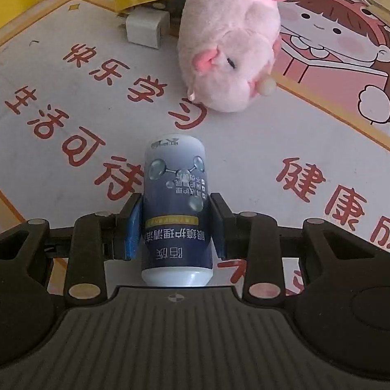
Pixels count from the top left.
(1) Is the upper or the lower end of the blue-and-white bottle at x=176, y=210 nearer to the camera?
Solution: Lower
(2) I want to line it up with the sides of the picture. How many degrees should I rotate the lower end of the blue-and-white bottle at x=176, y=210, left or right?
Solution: 0°
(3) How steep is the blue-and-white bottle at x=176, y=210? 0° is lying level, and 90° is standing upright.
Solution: 3°
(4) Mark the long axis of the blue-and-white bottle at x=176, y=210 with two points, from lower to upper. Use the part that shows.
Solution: x=176, y=286 and x=176, y=134
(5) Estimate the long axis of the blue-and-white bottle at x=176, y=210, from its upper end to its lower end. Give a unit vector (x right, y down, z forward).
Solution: [0.03, 0.94, -0.35]
